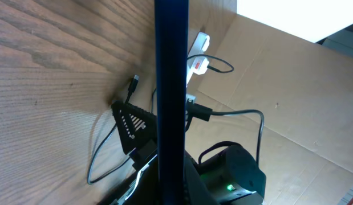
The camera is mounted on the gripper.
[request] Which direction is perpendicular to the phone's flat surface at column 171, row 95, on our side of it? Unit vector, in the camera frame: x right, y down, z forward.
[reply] [0.06, 0.26, -0.96]
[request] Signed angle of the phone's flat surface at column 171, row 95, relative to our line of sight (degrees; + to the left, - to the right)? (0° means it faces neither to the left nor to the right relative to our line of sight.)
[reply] -2
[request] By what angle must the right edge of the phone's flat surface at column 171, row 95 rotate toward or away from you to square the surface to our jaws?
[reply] turn it toward me by 3 deg
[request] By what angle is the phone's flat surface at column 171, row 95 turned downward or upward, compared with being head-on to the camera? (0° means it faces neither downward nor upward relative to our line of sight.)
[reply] downward by 13 deg
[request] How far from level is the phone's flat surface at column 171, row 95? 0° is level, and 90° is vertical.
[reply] 68 deg
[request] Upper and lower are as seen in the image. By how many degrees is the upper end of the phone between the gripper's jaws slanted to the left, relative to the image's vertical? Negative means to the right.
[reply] 0
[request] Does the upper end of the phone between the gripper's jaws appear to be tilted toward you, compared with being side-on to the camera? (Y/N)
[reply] Y
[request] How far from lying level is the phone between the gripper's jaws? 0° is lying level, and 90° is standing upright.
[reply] 24 deg
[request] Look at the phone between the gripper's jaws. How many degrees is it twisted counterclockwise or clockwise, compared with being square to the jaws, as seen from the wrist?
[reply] 0 deg
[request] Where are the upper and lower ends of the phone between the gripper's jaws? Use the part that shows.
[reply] column 171, row 0 and column 170, row 204
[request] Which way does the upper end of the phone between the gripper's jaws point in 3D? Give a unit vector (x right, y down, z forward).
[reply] [0.01, -0.96, -0.27]
